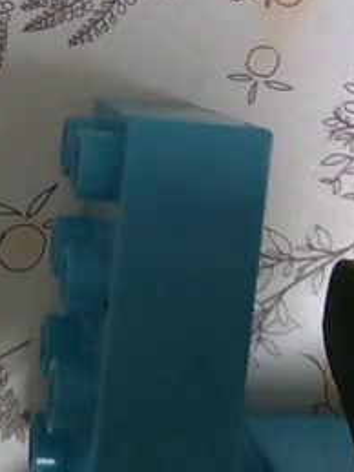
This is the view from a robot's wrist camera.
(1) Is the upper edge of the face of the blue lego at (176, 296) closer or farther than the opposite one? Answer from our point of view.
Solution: Closer
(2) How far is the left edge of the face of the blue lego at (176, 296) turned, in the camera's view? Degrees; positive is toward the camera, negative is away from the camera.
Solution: 15
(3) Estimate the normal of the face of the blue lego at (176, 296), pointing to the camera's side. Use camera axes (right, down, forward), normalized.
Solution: [0.24, 0.27, -0.93]
